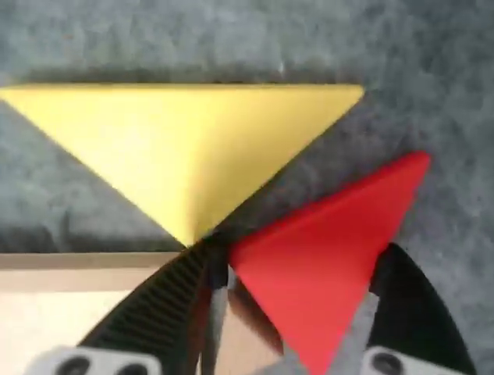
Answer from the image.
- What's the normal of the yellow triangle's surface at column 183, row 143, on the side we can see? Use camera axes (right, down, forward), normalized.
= x=0.00, y=0.41, z=-0.91
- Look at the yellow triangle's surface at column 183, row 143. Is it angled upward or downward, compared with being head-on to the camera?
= down
